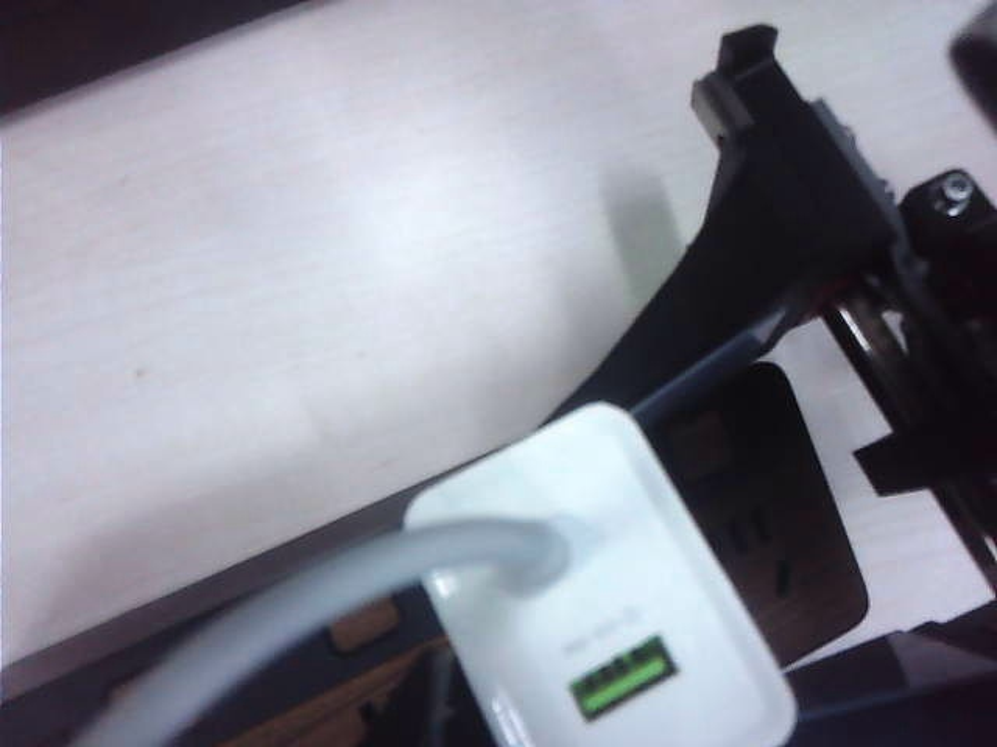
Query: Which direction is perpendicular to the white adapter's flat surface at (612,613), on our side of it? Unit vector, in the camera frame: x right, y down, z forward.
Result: [-0.01, -0.19, -0.98]
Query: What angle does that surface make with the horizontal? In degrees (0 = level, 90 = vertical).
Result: 16°
